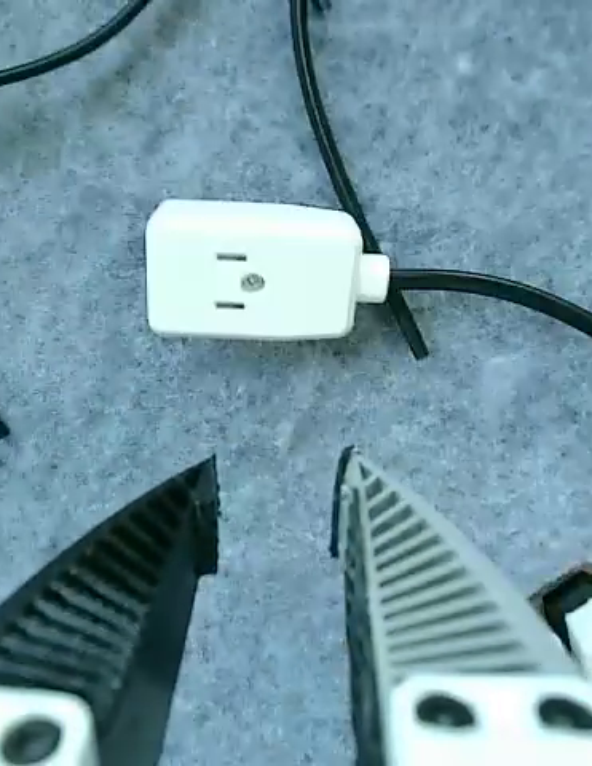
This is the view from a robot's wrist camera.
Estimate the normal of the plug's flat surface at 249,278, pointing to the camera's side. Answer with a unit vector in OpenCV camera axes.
(-0.05, 0.41, -0.91)
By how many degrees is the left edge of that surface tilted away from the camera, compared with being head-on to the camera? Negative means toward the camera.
6
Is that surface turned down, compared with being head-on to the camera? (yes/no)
yes
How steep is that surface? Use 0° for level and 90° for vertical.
10°
